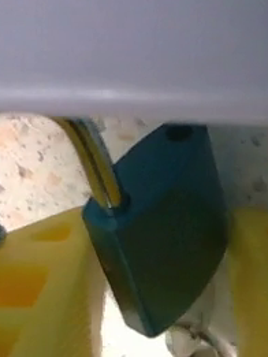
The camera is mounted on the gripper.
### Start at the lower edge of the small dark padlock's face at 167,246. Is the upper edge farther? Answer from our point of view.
No

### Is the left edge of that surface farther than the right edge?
No

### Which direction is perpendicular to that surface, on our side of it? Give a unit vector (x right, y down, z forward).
(0.60, 0.44, -0.66)

